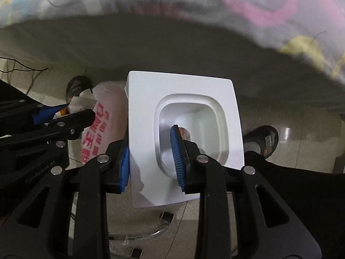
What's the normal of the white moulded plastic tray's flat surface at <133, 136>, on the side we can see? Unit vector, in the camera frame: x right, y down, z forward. (0.29, -0.14, -0.95)
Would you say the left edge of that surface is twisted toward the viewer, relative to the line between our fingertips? Yep.
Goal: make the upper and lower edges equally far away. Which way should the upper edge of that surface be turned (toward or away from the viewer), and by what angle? Turn it toward the viewer by 5 degrees.
